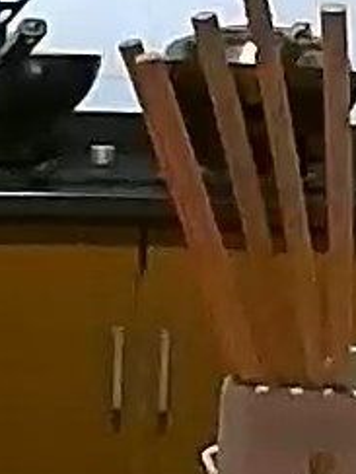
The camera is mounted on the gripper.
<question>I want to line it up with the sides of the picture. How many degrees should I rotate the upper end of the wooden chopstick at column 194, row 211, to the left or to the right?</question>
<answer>Turn it right by 18°.</answer>
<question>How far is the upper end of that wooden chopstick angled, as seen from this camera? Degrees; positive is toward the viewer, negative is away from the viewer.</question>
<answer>30</answer>
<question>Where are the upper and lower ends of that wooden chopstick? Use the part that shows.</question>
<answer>column 136, row 40 and column 248, row 383</answer>
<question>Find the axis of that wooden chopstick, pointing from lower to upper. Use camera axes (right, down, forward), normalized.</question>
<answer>x=-0.27, y=-0.82, z=-0.51</answer>
